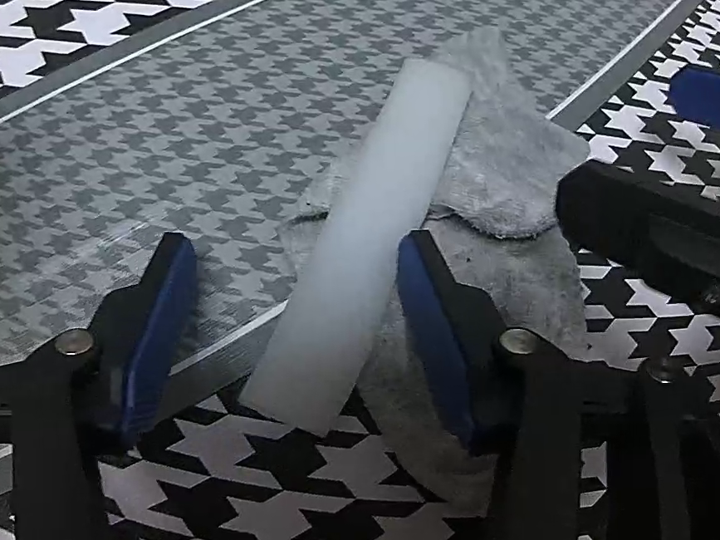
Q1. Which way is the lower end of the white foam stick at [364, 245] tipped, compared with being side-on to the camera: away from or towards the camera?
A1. Towards the camera

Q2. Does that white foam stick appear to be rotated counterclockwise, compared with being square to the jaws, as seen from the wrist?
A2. No

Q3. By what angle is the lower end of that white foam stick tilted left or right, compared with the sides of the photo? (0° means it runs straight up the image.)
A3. 24 deg left

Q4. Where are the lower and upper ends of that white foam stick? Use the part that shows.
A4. [280, 421] and [438, 62]

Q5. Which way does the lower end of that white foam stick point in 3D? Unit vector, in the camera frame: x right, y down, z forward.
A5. x=-0.39, y=0.89, z=-0.25

